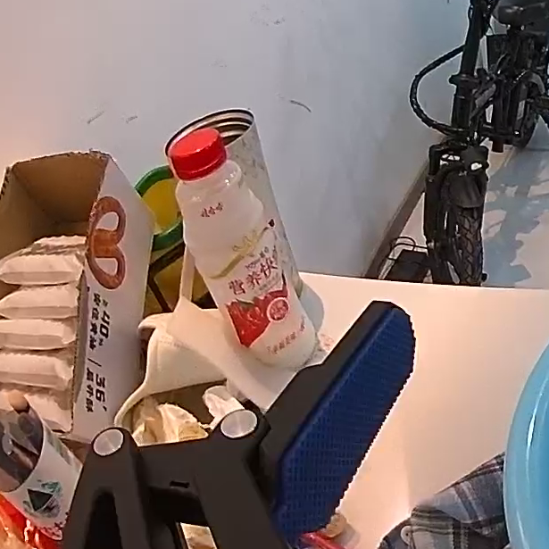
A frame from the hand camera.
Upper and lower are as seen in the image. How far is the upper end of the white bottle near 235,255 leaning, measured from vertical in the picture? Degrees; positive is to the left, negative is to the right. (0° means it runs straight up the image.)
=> 24
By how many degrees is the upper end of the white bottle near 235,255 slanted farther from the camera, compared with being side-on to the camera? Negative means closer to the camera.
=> -29
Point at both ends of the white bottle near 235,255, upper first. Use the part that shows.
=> 189,133 and 295,370
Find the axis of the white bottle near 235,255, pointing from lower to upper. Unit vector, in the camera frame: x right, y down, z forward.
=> [-0.36, -0.78, -0.51]
